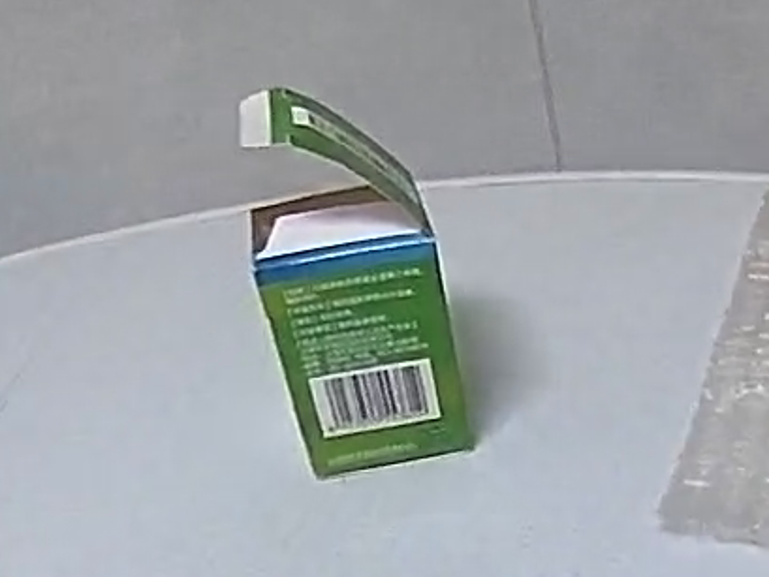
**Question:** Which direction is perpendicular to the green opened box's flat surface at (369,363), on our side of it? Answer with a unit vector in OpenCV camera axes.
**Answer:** (0.02, 0.46, -0.89)

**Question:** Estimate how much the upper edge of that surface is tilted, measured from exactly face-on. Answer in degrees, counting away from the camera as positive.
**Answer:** -31

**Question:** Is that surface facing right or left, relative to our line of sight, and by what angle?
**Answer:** right by 1°

